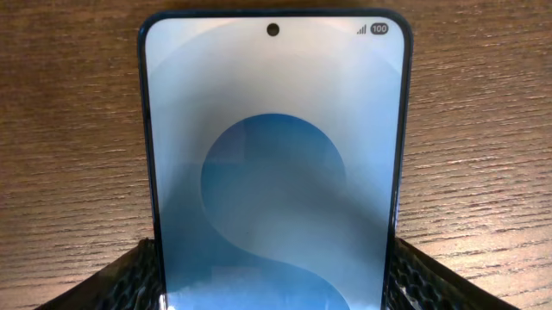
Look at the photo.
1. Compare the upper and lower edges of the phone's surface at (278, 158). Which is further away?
Lower
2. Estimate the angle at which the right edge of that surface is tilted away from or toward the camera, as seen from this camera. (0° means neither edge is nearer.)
1 degree away
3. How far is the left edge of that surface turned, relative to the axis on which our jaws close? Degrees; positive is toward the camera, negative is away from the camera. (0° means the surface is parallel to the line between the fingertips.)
1
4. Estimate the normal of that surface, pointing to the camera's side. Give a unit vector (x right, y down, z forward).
(0.02, 0.20, -0.98)
